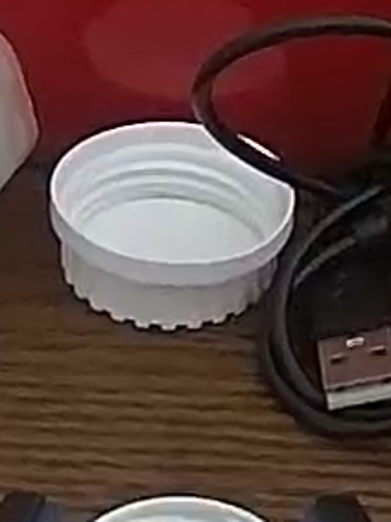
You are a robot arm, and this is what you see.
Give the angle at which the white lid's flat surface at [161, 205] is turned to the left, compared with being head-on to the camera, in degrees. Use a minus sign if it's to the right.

-4

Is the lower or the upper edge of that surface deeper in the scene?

Upper.

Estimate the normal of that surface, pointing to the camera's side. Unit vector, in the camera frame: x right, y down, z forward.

x=0.06, y=-0.72, z=-0.69

